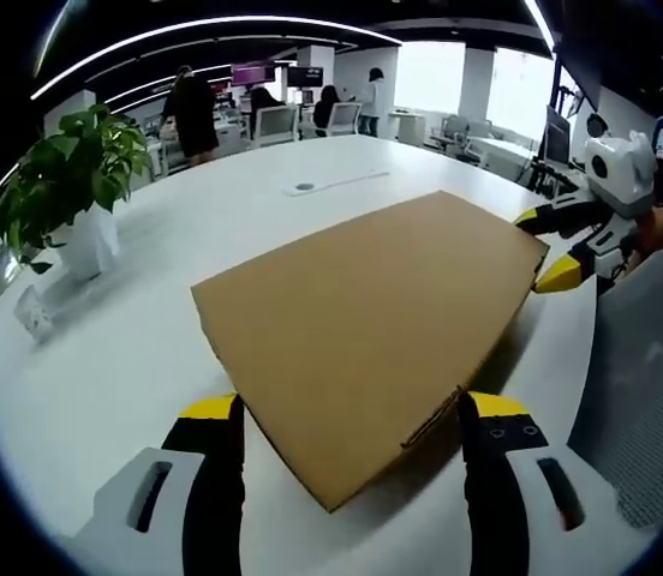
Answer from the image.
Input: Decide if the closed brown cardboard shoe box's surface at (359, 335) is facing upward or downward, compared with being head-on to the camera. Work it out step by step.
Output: Normal (right, down, forward): x=-0.01, y=-0.73, z=-0.69
Result: upward
